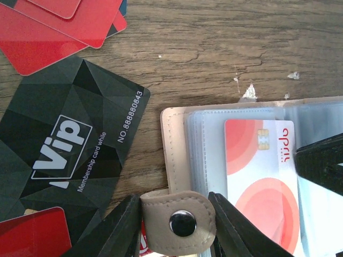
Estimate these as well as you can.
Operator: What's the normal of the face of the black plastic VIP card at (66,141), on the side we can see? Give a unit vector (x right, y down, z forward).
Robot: [0.33, -0.05, -0.94]
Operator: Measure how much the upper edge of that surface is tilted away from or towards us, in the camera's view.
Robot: 0°.
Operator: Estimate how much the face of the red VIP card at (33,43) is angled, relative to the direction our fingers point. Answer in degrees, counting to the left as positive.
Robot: -22
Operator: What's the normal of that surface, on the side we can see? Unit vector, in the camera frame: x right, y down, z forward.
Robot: [0.33, -0.01, -0.94]
